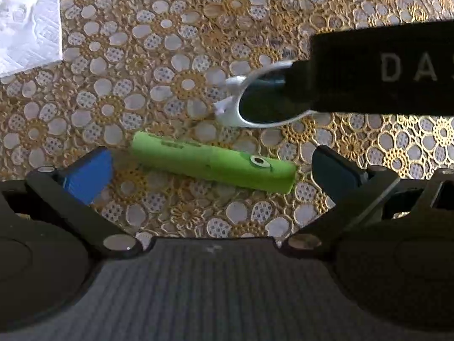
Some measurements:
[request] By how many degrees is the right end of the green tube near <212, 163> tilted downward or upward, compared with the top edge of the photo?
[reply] 12 degrees down.
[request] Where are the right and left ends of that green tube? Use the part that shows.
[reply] <294, 179> and <131, 144>
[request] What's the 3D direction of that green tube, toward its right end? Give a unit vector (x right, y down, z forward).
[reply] [0.98, 0.20, 0.02]
